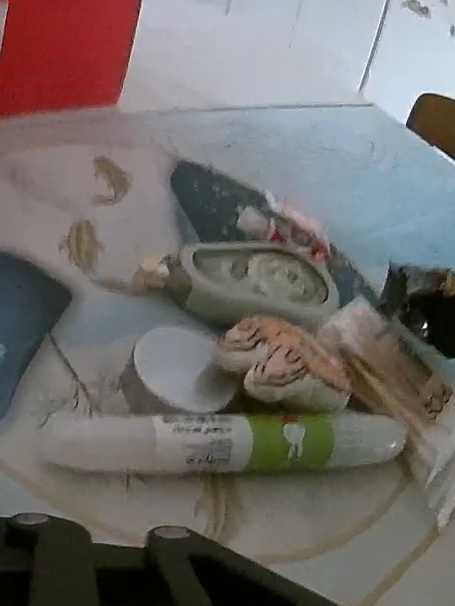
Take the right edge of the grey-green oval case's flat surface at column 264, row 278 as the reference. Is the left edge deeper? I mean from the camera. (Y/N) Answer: N
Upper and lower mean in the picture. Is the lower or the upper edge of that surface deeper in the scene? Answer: upper
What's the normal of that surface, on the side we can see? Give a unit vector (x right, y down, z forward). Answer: (0.34, -0.77, -0.54)
